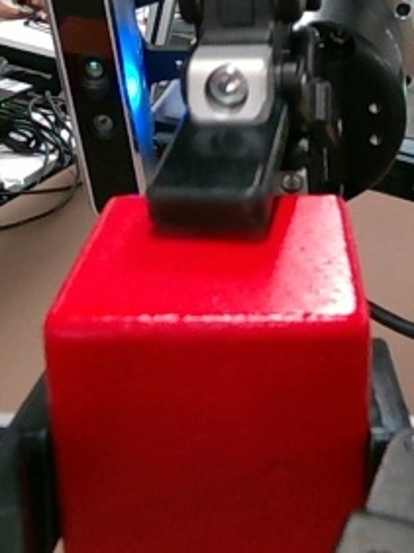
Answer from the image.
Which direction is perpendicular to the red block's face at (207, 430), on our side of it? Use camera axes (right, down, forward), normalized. x=-0.09, y=0.40, z=-0.91
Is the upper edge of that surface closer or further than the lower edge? closer
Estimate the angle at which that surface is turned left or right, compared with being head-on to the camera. 6 degrees left
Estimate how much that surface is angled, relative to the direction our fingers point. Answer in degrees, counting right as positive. -1
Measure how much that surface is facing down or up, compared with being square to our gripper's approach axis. 5 degrees down
